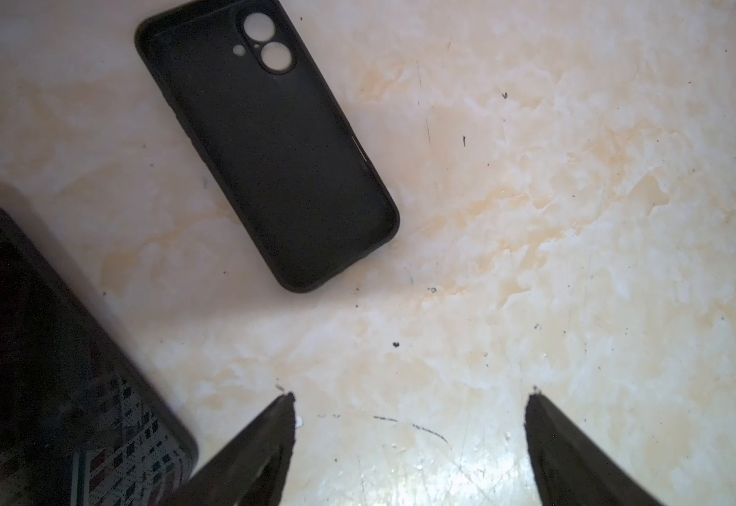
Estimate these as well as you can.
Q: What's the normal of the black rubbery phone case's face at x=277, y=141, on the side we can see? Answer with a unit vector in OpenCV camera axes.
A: (0.12, -0.09, -0.99)
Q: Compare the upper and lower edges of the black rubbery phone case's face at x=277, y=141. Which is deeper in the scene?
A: Upper.
